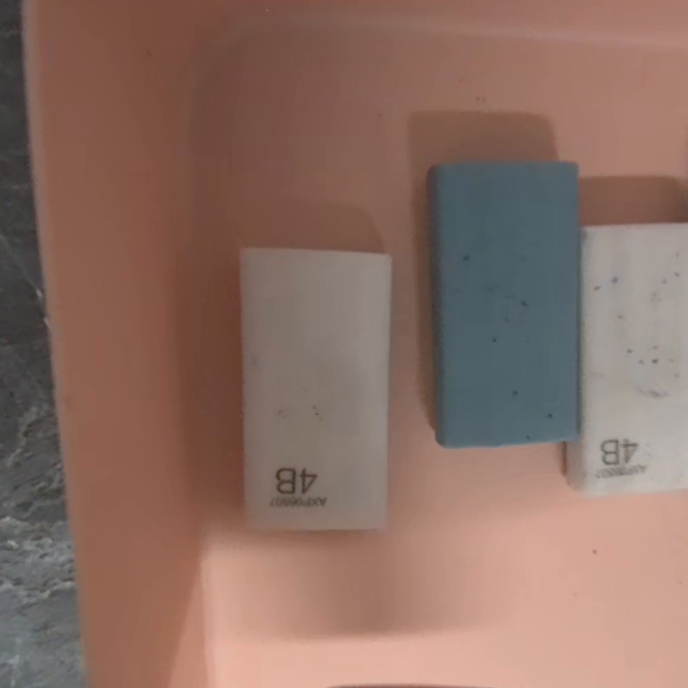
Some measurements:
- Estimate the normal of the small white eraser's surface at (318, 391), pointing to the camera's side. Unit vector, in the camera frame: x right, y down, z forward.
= (0.06, 0.06, -1.00)
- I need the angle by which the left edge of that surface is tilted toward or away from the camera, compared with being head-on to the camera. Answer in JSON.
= {"direction": "toward", "degrees": 1}
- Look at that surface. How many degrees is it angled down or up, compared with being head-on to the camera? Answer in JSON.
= {"direction": "down", "degrees": 7}
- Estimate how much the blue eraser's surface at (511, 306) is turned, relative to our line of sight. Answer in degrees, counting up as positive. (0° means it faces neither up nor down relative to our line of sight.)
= -1
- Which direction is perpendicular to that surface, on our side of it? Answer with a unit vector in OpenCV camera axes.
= (0.01, 0.06, -1.00)
